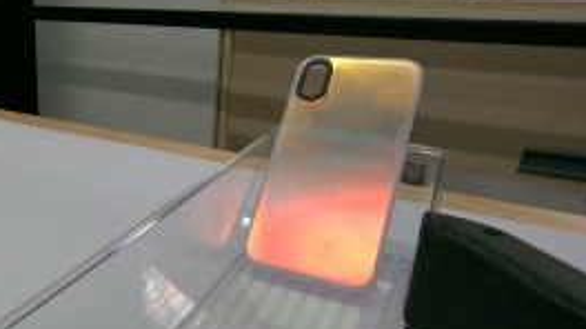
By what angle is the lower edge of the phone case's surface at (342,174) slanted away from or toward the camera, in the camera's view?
21° toward.
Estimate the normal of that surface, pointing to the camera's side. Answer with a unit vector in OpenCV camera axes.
x=-0.08, y=-0.38, z=-0.92
